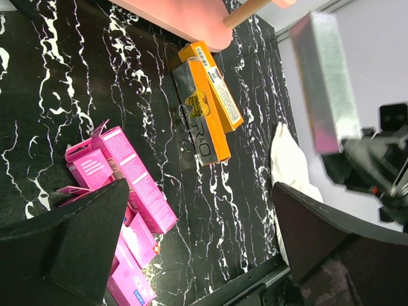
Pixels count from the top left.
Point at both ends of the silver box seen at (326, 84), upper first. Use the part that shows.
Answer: (310, 12) and (341, 151)
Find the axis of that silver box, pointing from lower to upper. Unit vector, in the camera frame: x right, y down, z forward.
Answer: [-0.18, -0.98, 0.07]
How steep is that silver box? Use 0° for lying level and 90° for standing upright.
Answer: 2 degrees
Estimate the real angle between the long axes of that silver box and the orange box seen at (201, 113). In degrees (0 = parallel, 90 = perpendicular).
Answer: 8 degrees
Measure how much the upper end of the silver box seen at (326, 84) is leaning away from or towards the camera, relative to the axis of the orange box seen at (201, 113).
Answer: 6 degrees away
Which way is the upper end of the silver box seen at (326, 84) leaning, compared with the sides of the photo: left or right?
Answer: left
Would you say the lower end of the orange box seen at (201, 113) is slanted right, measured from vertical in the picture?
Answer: yes
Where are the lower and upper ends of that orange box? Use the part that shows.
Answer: (216, 163) and (184, 60)
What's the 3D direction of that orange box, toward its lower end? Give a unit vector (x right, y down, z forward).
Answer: [0.29, 0.96, 0.00]
